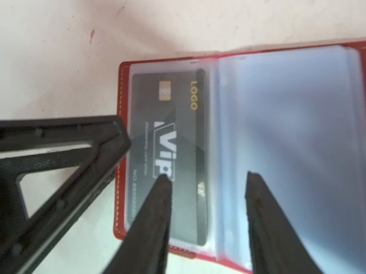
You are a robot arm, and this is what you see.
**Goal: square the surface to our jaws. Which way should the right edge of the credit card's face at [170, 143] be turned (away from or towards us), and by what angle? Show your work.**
Normal (right, down, forward): x=-0.53, y=0.16, z=-0.83
Line between the fingertips: x=1.00, y=0.02, z=-0.09
Result: Turn it away from us by 27°.

